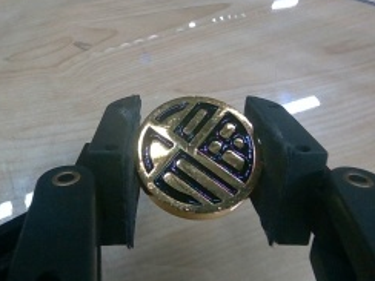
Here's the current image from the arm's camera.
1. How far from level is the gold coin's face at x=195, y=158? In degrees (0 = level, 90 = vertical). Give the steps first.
Normal (right, down, forward): (0.02, -0.44, -0.90)
Up: (0.11, -0.47, -0.88)
Result: 5°.
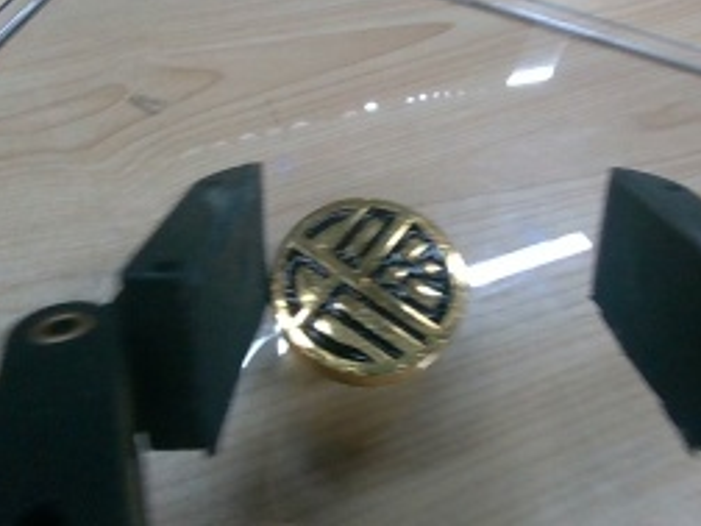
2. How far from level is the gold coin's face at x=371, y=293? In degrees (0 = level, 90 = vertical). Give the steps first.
Normal (right, down, forward): (0.11, -0.38, -0.92)
Up: (0.07, -0.45, -0.89)
Result: 5°.
